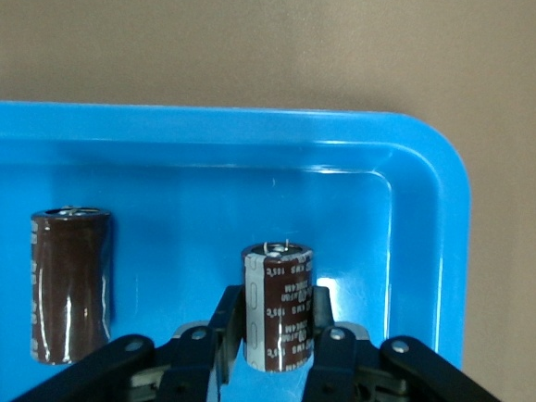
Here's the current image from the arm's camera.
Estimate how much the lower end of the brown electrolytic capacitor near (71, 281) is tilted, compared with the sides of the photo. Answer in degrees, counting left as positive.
4
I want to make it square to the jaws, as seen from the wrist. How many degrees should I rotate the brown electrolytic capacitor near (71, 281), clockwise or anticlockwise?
turn it anticlockwise by 5°
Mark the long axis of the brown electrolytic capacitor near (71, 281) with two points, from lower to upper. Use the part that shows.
(66, 362) and (75, 207)
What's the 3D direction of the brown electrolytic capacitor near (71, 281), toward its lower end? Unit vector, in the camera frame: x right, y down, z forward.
(-0.07, 1.00, 0.07)
